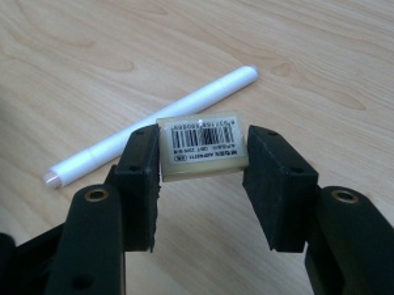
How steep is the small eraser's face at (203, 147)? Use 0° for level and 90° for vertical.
16°.

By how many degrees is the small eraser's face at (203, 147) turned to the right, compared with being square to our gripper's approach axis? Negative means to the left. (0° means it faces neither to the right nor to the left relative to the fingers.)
3

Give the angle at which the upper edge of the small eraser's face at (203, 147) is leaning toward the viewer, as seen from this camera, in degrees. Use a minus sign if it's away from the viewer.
-13

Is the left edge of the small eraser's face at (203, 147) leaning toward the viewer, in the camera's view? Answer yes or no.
Yes.

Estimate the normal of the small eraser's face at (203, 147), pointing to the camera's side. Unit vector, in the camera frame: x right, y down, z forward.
x=0.12, y=-0.22, z=-0.97

